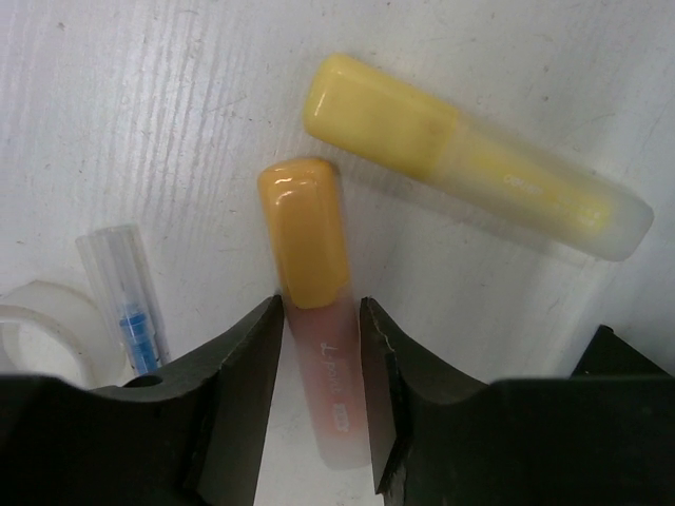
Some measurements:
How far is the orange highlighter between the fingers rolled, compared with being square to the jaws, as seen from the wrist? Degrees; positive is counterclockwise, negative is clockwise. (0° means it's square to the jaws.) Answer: 9
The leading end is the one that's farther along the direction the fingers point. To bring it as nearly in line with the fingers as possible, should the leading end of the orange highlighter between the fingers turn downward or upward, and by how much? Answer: turn it down by 64°
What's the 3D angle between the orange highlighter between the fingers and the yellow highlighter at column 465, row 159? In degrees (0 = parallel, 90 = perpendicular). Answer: 59°
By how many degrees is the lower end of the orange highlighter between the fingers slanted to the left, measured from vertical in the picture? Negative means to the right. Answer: -10
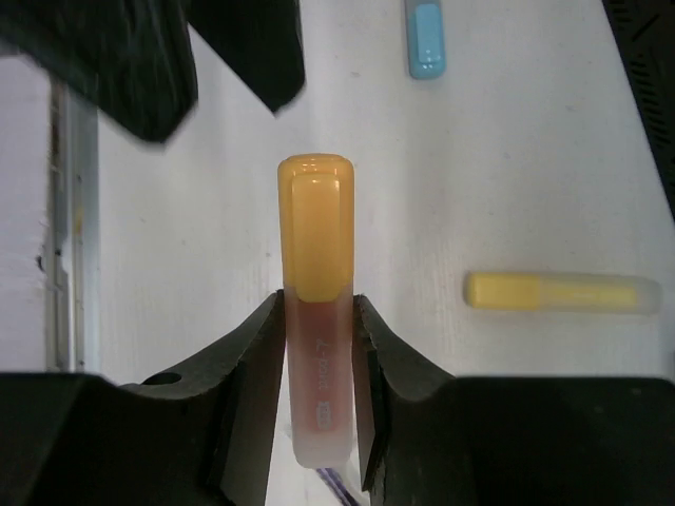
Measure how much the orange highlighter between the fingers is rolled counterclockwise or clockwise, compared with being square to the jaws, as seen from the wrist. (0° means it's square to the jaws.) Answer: CCW by 1°
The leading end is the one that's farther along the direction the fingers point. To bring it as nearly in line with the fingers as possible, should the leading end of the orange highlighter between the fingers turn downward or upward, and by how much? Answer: turn it down by 60°
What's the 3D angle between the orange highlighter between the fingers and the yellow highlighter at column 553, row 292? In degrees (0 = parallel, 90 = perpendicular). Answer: 89°
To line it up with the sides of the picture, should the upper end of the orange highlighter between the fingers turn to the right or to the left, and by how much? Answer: turn it right by 2°
